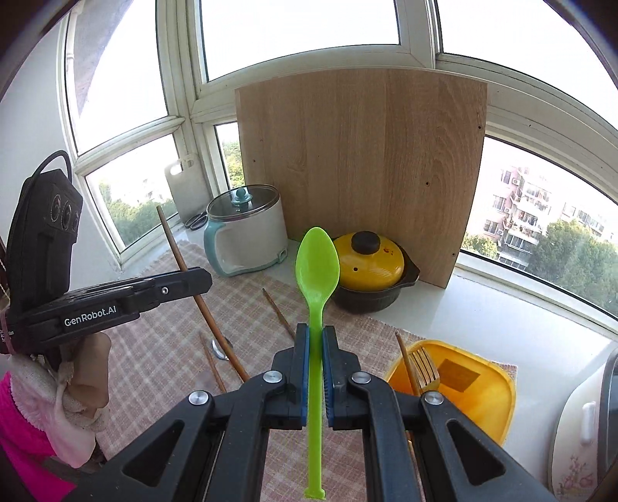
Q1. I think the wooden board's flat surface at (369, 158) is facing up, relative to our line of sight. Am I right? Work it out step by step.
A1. Normal (right, down, forward): x=-0.55, y=0.47, z=-0.69
Result: No.

